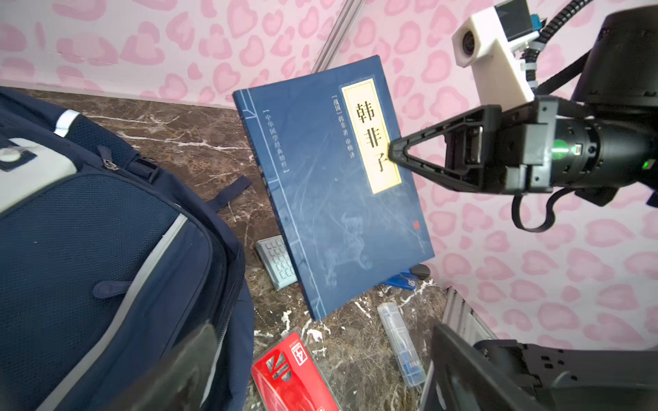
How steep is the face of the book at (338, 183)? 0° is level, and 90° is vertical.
44 deg
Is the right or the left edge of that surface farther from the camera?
right
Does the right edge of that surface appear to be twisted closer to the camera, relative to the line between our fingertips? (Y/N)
N
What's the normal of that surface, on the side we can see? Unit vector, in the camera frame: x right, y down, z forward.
[0.31, -0.04, -0.95]
